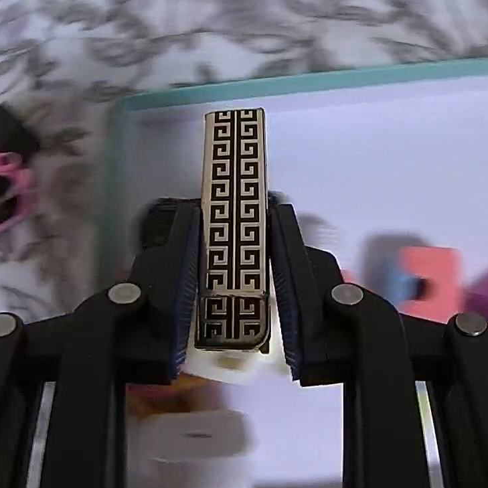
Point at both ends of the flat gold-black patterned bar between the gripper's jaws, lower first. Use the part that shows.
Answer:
(233,355) and (234,108)
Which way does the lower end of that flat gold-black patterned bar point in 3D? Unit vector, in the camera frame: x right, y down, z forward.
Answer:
x=0.01, y=0.98, z=-0.22
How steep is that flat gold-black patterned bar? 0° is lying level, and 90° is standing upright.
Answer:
0°
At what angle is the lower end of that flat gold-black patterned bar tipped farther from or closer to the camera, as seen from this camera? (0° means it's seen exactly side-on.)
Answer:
closer by 16°
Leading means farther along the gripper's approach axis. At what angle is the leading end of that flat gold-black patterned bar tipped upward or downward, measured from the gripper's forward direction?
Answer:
up by 44°
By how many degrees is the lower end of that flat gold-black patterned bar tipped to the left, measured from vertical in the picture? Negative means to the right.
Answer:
0
